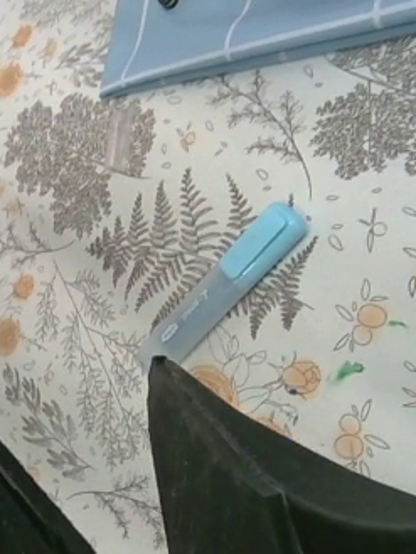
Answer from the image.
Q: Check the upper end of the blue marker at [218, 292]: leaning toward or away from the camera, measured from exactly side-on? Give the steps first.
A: Ends: upper [295, 212]; lower [144, 368]
Axis, lower to upper (right, down, forward): (0.63, -0.69, -0.35)
Result: toward
